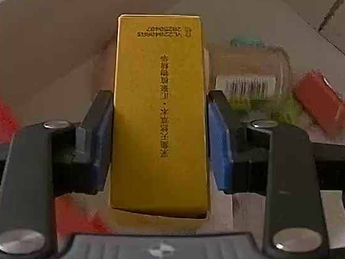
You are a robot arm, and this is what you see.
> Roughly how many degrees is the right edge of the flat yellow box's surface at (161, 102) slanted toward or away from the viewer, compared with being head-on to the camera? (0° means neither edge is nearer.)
1 degree toward the viewer
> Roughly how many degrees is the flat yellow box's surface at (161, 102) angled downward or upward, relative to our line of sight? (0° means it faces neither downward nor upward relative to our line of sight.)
22 degrees upward
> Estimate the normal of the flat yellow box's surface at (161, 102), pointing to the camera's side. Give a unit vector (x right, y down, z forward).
x=0.01, y=-0.33, z=-0.94
